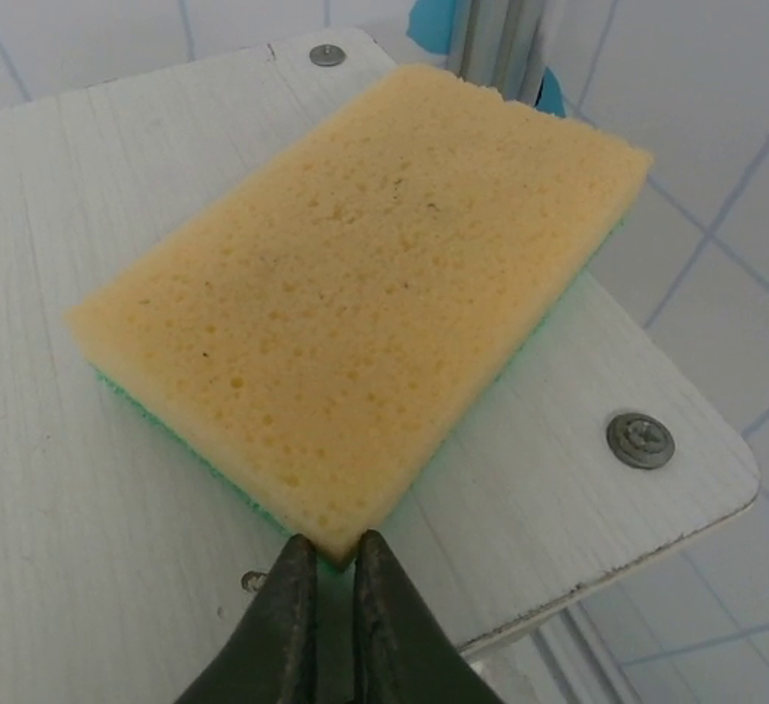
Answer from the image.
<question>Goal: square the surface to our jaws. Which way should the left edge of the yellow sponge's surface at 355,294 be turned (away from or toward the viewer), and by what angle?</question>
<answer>turn it 1 deg toward the viewer</answer>
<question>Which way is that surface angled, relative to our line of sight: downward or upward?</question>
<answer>up</answer>
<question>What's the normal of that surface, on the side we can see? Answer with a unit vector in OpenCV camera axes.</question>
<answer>x=0.05, y=-0.56, z=-0.83</answer>
